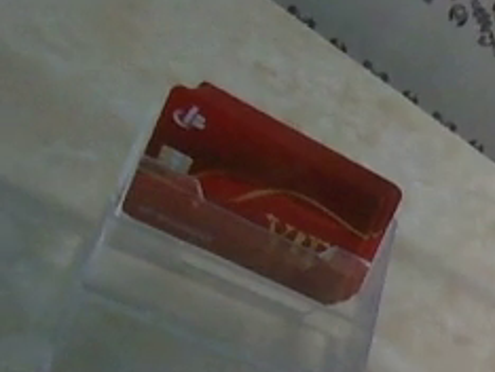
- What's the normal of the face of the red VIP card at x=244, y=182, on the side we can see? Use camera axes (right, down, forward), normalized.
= x=0.09, y=-0.02, z=-1.00
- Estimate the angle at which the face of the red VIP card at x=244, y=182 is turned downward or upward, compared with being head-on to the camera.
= Upward by 1 deg
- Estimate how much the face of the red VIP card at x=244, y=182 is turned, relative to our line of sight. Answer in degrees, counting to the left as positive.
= -5
